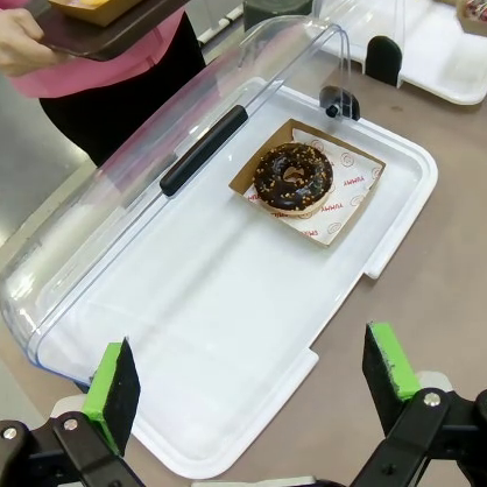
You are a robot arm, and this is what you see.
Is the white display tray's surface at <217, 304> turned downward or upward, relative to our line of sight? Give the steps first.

Normal (right, down, forward): x=-0.18, y=-0.43, z=-0.88
Result: up

